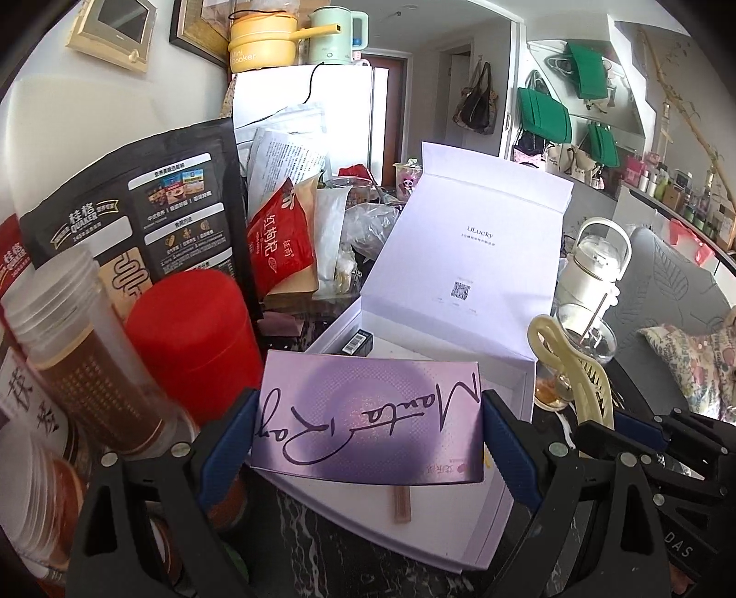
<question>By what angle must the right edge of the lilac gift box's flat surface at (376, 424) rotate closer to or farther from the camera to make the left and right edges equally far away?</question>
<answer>Turn it closer to the camera by 2 degrees.</answer>
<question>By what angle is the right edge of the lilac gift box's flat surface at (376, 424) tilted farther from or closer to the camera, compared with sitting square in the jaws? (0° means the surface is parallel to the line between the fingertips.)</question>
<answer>Closer to the camera by 1 degree.</answer>
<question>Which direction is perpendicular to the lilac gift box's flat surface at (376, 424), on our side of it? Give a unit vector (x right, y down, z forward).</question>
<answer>x=0.00, y=-0.52, z=-0.86</answer>
